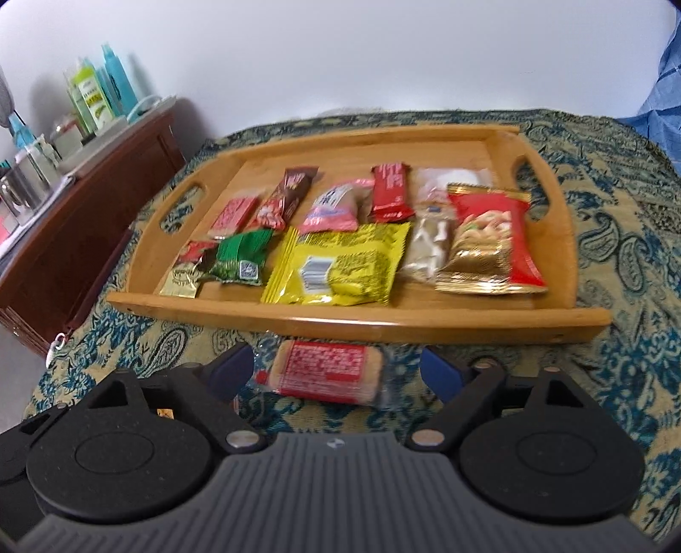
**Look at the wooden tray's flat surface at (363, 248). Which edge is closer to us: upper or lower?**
Lower.

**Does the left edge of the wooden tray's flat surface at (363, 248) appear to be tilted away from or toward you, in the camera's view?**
Away.

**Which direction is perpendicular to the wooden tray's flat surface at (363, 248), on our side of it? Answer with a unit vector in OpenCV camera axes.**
[-0.20, -0.72, -0.67]

